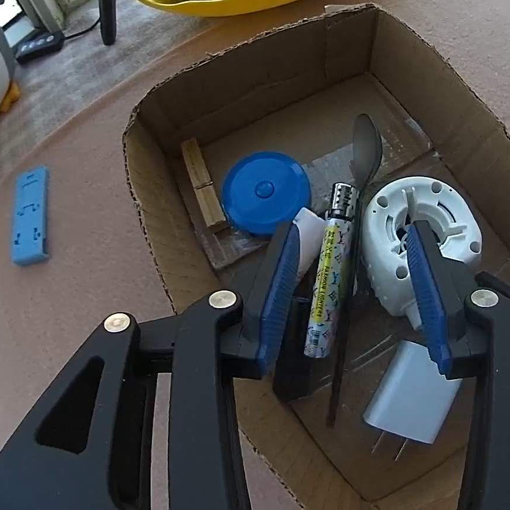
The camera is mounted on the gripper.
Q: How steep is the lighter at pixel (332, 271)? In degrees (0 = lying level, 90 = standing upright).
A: 2°
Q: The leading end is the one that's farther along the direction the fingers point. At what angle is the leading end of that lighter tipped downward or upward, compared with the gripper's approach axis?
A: 46° upward
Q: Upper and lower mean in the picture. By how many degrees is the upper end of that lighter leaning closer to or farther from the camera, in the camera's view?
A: 8° farther from the camera
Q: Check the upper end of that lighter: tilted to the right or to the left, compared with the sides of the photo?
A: to the right
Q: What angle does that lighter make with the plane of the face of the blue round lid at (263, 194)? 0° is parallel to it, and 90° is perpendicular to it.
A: 2°
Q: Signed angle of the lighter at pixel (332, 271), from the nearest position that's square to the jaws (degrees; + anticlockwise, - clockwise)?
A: -12
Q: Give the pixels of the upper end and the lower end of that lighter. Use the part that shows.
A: (347, 183) and (317, 358)
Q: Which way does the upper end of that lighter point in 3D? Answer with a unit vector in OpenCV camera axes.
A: (0.23, -0.96, 0.12)
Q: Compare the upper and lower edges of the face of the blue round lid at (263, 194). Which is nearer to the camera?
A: the lower edge
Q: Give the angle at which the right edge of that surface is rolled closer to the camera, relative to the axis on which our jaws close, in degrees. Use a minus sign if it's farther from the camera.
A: -1
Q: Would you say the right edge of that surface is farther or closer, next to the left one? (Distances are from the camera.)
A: closer
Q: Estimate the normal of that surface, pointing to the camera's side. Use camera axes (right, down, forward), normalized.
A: (-0.23, -0.20, -0.95)
